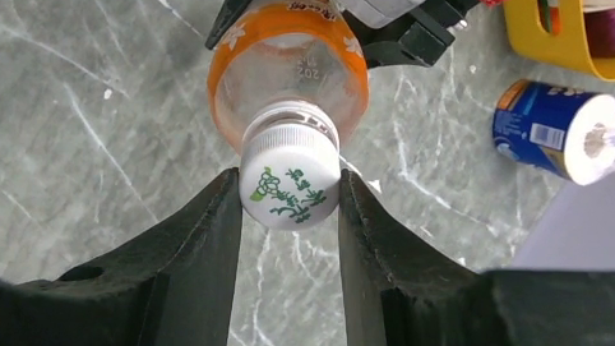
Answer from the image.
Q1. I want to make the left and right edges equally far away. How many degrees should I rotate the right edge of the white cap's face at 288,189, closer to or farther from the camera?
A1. turn it closer to the camera by 1°

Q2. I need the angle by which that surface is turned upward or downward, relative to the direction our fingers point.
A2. up by 25°

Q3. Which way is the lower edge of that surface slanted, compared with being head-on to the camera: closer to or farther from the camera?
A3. farther

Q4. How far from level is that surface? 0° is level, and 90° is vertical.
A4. 28°

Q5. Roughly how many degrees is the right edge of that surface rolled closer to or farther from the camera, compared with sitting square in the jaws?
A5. farther by 3°

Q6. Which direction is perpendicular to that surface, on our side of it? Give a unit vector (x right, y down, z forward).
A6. x=0.04, y=0.52, z=-0.85

